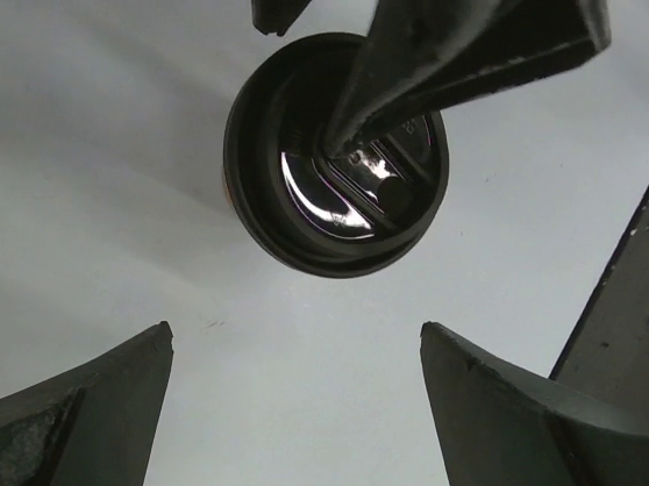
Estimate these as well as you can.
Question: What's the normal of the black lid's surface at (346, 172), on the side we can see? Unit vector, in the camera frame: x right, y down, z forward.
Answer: (0.40, 0.02, -0.92)

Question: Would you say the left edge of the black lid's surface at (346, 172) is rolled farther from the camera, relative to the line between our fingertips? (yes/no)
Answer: No.

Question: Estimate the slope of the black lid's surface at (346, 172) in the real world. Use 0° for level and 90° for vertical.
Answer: 4 deg.

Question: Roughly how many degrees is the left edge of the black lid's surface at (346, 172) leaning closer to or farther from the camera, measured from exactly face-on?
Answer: Closer by 26 deg.

